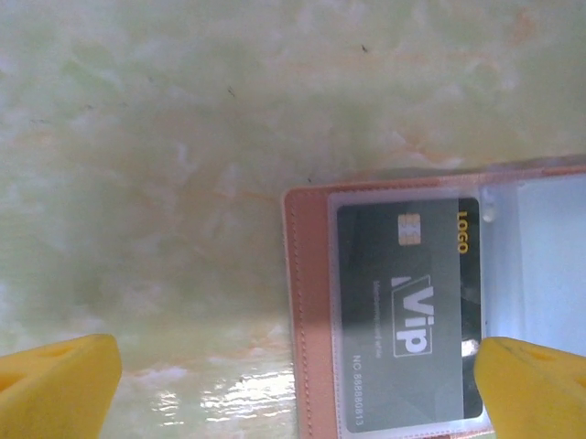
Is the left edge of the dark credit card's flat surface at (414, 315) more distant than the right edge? no
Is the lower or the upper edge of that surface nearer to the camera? the upper edge
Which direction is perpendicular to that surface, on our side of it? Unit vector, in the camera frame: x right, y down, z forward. (0.10, 0.08, -0.99)
